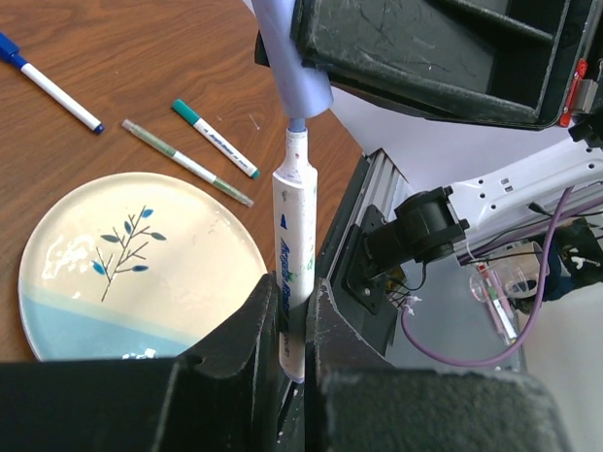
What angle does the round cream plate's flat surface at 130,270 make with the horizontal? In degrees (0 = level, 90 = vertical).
2 degrees
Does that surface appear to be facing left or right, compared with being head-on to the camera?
Right
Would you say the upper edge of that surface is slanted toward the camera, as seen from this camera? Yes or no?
No
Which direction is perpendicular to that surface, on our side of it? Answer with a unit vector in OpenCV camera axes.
x=0.69, y=-0.41, z=-0.60
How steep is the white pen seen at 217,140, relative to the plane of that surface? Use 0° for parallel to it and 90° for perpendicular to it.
0 degrees
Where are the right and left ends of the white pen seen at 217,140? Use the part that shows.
257,175 and 174,101
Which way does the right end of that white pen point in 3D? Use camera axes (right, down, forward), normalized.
x=0.70, y=0.61, z=0.38
